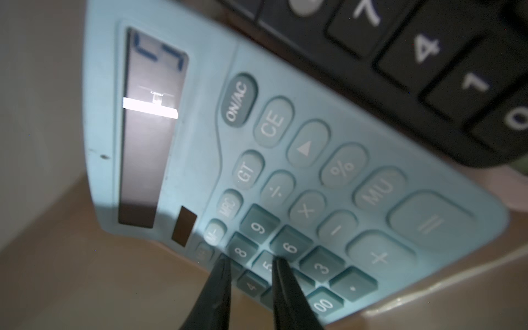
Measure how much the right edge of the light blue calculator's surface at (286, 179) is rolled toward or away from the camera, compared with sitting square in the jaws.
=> 14 degrees toward the camera
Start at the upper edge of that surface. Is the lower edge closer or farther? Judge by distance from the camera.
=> farther
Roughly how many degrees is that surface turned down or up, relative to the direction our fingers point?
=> 1 degree down
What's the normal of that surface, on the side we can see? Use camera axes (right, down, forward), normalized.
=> [-0.21, 0.45, -0.87]
